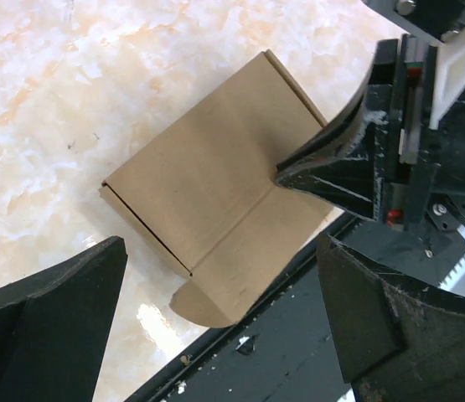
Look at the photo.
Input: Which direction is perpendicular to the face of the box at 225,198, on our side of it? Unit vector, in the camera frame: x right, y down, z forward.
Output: (0.37, -0.11, -0.92)
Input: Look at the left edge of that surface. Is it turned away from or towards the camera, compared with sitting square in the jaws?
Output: Towards
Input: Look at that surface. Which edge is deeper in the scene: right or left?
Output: Right
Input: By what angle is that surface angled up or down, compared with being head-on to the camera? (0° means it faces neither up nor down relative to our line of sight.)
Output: 7 degrees up
